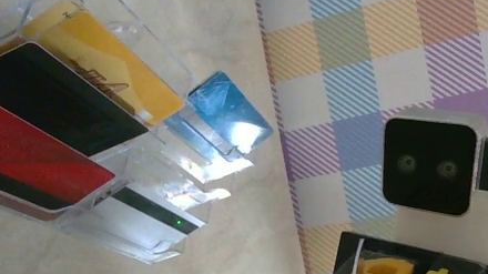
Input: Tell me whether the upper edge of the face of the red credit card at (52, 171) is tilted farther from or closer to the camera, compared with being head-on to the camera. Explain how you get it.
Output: Normal (right, down, forward): x=0.32, y=0.67, z=-0.67
Result: closer to the camera
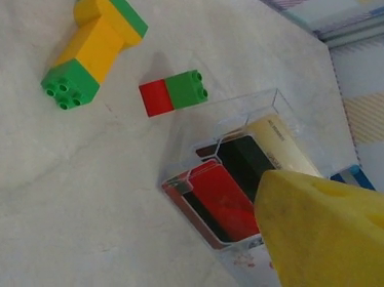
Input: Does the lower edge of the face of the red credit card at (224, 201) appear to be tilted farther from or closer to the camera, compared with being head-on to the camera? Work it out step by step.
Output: Normal (right, down, forward): x=0.13, y=0.59, z=-0.80
Result: farther from the camera
